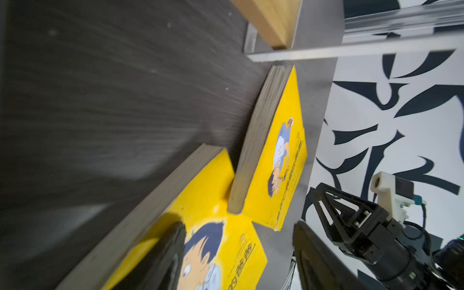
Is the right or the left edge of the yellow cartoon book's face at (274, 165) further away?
The right edge
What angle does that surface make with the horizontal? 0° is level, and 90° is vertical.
5°
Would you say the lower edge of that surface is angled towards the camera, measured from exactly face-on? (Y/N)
N
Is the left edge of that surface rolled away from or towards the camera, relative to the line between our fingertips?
Towards the camera
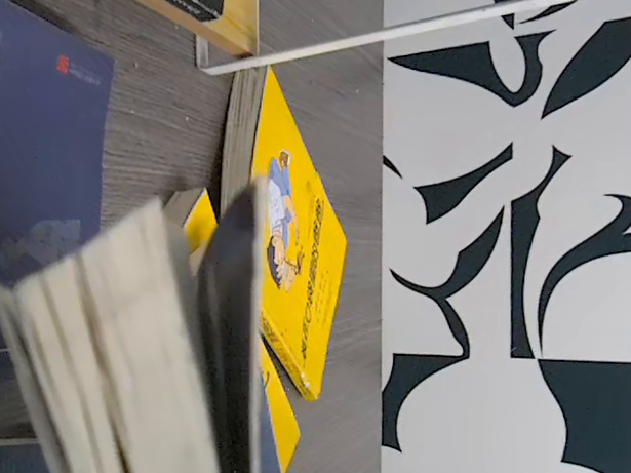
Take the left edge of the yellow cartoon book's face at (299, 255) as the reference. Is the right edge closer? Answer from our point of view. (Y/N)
N
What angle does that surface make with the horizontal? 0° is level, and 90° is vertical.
3°
